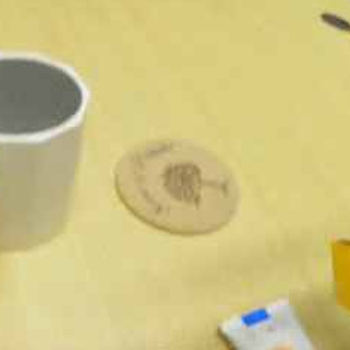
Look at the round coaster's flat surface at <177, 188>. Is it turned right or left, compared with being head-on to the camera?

Right.

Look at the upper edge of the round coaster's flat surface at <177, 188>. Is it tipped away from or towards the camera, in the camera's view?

Away from the camera.

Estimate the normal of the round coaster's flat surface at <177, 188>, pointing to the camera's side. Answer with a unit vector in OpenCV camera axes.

(0.27, -0.63, -0.73)

